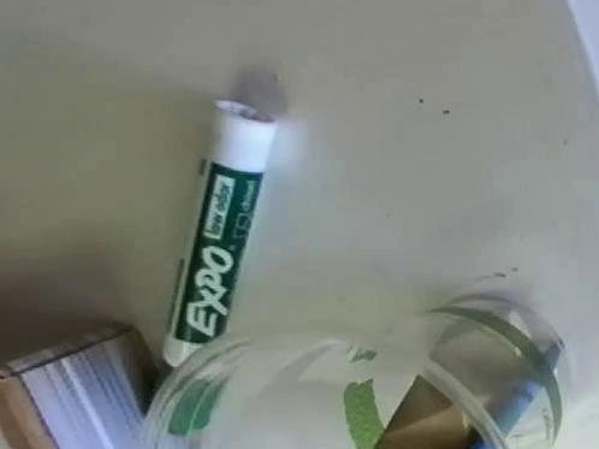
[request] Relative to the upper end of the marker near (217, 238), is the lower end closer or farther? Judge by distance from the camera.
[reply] farther
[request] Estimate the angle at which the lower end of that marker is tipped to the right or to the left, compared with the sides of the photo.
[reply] 14° to the left
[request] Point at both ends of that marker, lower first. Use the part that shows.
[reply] (185, 369) and (249, 106)
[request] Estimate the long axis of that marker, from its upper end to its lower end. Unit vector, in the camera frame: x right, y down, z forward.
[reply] [-0.25, 0.91, 0.34]
